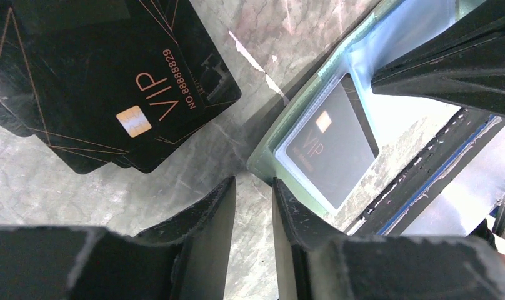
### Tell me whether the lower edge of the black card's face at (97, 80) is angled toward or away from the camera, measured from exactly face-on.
Away.

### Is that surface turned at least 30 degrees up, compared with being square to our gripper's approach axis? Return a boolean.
False

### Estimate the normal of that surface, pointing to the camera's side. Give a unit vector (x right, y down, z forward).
x=0.45, y=0.49, z=-0.74

